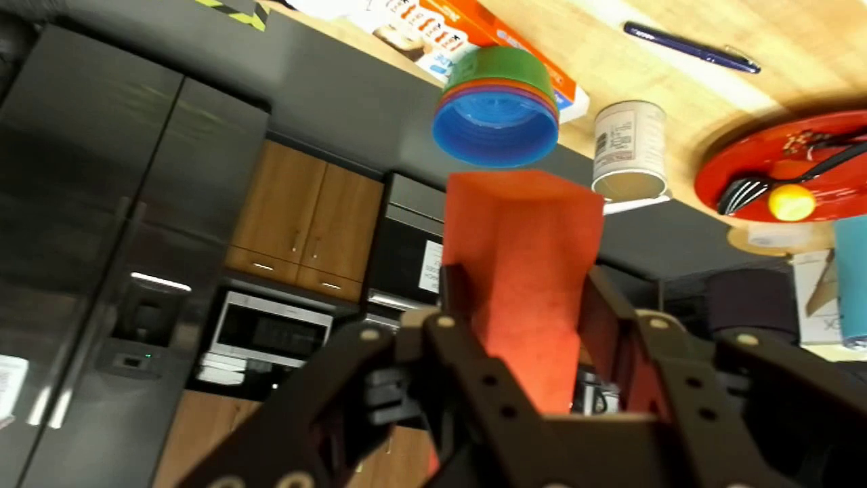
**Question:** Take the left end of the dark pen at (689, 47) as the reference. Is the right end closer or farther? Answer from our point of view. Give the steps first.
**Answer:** Ends: right (760, 70); left (623, 26)
Axis, left to right (right, down, forward): [0.96, 0.21, 0.17]
Result: farther

